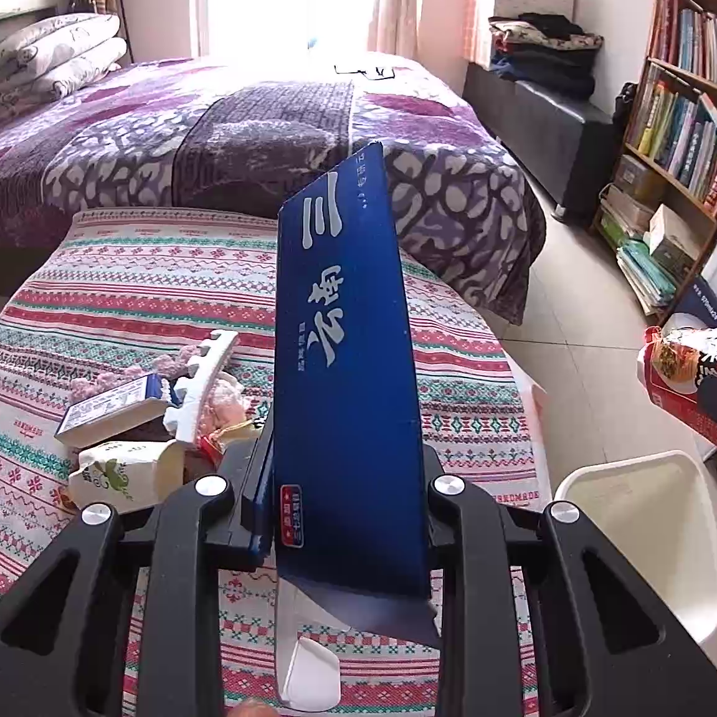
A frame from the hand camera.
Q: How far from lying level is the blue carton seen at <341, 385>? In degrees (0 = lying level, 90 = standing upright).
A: 20 deg
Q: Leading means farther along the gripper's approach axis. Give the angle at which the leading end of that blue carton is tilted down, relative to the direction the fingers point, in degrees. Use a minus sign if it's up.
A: -52
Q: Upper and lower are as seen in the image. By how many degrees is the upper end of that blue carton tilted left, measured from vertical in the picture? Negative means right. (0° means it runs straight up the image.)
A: 3
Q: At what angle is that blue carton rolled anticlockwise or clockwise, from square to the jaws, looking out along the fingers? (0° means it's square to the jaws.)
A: Anticlockwise by 3 deg
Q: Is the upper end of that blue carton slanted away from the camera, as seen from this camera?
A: Yes
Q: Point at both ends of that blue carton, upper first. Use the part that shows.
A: <327, 145> and <353, 623>
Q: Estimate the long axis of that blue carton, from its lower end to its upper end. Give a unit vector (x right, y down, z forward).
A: x=-0.07, y=-0.95, z=0.29
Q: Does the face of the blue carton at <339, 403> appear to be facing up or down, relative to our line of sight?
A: Up
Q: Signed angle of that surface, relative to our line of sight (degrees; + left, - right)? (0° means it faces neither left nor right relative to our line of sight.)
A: 33
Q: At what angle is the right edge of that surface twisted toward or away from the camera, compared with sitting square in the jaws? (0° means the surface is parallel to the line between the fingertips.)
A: Toward by 35 deg
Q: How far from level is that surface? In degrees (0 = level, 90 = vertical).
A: 42 deg
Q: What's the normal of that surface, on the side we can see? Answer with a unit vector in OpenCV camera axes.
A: x=-0.50, y=-0.22, z=-0.84
